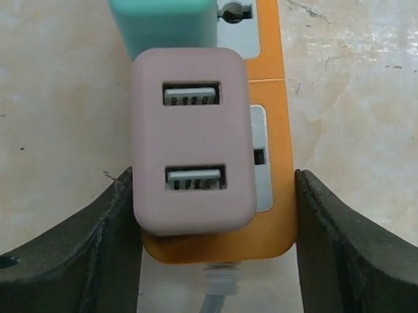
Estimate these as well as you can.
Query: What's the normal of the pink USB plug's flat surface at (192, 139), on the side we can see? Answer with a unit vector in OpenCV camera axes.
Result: x=0.08, y=-0.12, z=-0.99
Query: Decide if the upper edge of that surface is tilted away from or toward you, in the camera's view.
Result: away
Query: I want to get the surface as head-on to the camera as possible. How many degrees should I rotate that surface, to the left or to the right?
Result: turn it left by 2°
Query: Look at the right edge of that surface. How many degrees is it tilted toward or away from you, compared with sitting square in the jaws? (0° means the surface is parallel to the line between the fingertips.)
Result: away by 6°
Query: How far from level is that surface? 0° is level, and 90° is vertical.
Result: 10°
